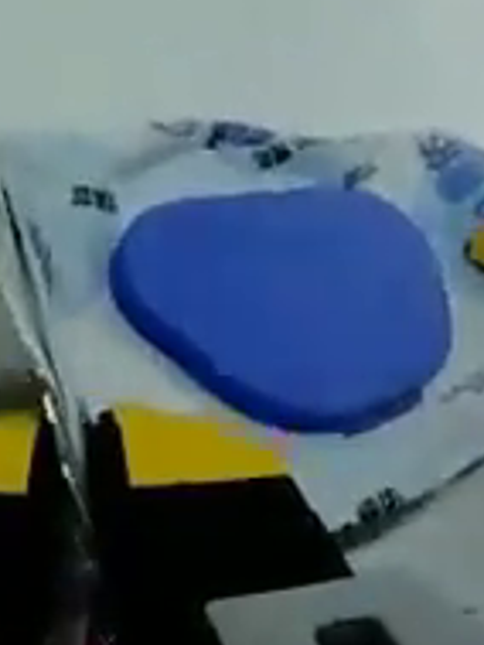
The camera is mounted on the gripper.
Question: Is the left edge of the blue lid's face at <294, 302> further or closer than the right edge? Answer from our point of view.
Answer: closer

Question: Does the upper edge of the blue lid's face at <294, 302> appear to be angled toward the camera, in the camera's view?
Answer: no

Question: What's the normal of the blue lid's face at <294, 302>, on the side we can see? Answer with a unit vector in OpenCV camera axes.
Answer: x=0.50, y=-0.42, z=-0.76

